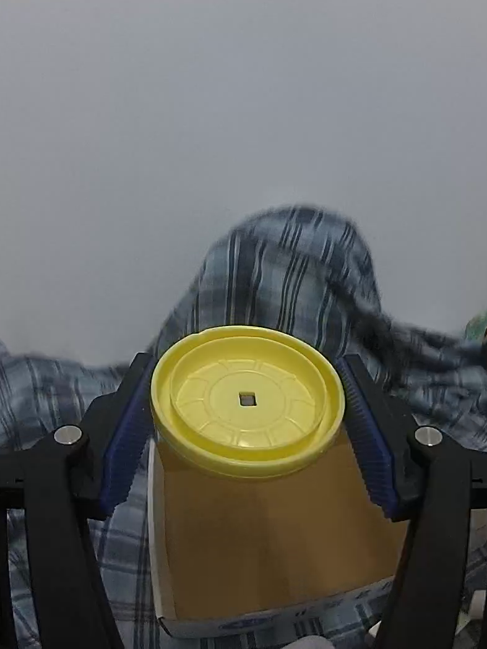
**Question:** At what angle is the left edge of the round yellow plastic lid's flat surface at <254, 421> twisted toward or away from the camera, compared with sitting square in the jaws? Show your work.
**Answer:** Normal (right, down, forward): [0.08, -0.75, -0.65]
Line between the fingertips: [1.00, 0.01, 0.00]
Result: 4 degrees toward

